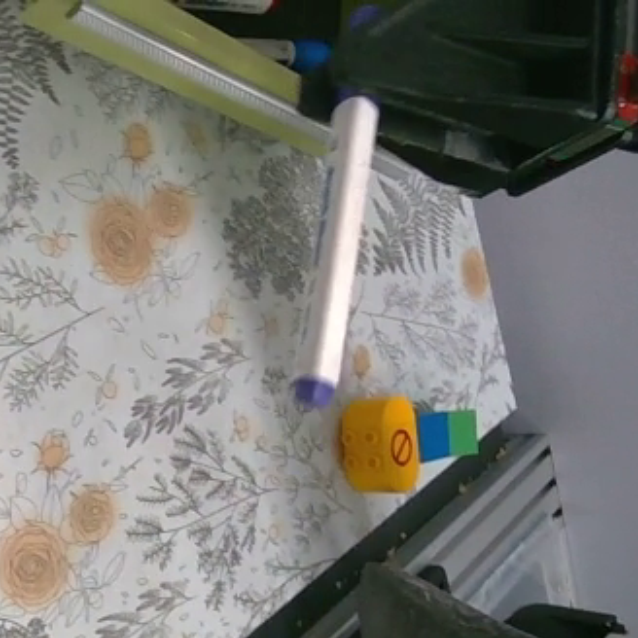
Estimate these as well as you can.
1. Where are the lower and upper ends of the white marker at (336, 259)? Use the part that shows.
(312, 408) and (361, 97)
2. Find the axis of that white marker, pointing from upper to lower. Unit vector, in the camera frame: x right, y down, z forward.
x=-0.13, y=0.94, z=-0.32
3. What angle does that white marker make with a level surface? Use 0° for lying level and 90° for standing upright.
2 deg
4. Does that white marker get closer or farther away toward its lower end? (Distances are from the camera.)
closer
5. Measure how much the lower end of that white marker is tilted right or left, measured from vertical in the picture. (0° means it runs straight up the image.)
left by 9 deg
